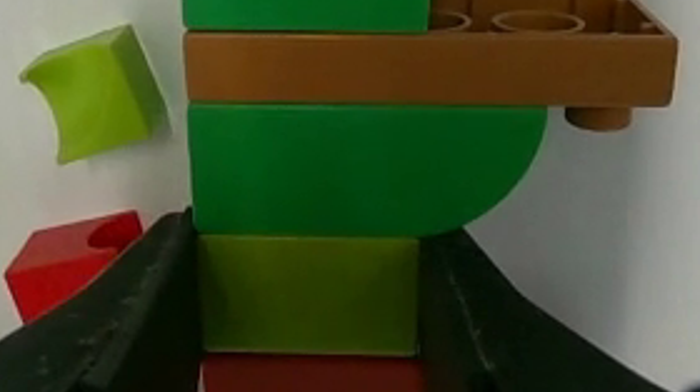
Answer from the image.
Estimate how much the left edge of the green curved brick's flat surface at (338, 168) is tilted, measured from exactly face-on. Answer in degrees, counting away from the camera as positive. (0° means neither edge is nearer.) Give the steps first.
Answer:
Normal (right, down, forward): x=-0.05, y=0.46, z=-0.88
Result: 4
